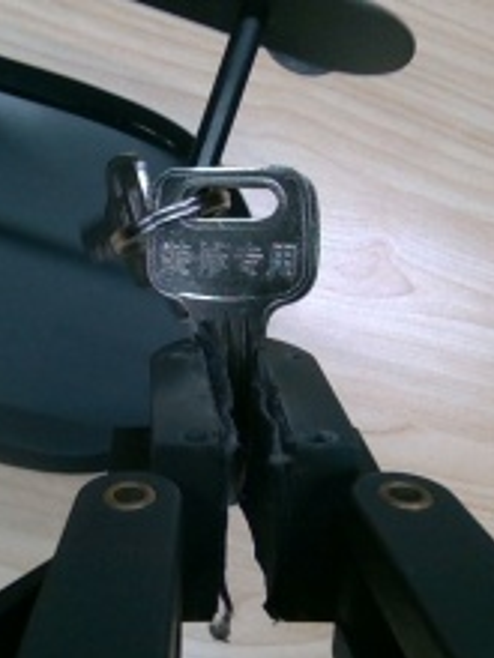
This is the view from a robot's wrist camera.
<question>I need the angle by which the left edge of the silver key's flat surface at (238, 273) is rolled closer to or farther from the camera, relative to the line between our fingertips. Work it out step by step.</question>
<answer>Normal (right, down, forward): [0.07, 0.20, -0.98]
Line between the fingertips: [0.99, 0.01, 0.11]
Result: 2° farther</answer>
